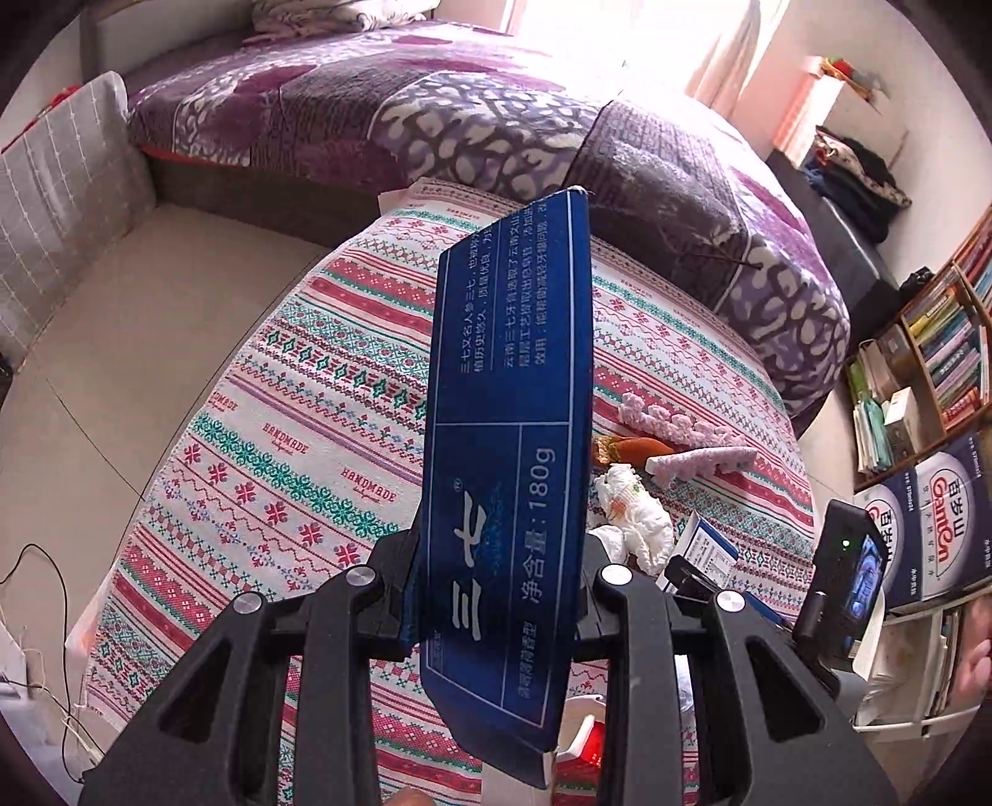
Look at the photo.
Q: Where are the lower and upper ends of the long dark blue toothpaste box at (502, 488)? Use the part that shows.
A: (489, 786) and (507, 184)
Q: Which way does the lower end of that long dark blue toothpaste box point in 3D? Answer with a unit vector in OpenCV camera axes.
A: x=-0.03, y=0.99, z=-0.13
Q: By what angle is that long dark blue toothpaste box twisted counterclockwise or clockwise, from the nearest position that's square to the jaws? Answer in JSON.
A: {"direction": "CW", "degrees": 1}
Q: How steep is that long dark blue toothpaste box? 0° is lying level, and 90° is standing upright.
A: 20 degrees
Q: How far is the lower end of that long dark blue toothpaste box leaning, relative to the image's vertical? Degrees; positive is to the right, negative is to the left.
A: -2
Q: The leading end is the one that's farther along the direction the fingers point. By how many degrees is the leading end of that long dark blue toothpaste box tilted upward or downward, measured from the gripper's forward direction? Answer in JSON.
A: {"direction": "up", "degrees": 68}
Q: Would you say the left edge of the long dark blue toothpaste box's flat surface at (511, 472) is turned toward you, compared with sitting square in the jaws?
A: no
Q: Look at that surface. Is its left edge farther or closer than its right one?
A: farther
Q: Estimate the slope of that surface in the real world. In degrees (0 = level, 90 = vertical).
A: 54 degrees
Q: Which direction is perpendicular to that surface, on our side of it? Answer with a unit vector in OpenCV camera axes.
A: x=-0.63, y=-0.12, z=-0.77
